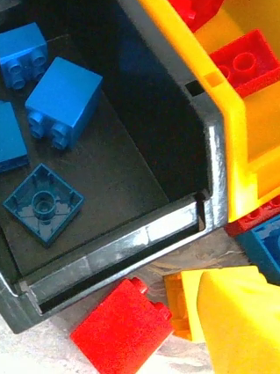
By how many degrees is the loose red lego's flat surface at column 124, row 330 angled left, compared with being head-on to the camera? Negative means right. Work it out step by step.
Normal (right, down, forward): x=0.19, y=-0.31, z=-0.93
Result: -9
